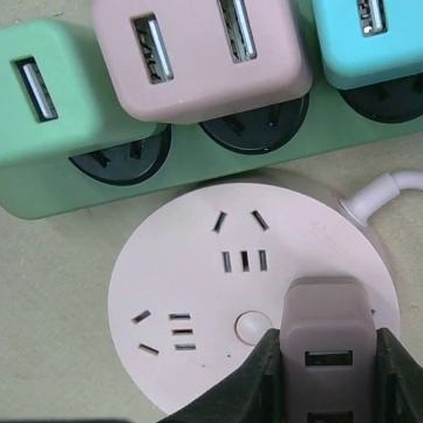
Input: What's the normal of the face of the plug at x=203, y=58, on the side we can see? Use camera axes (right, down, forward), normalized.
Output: x=-0.24, y=0.20, z=-0.95
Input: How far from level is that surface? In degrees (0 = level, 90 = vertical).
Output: 3°
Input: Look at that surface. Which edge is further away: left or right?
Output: Left
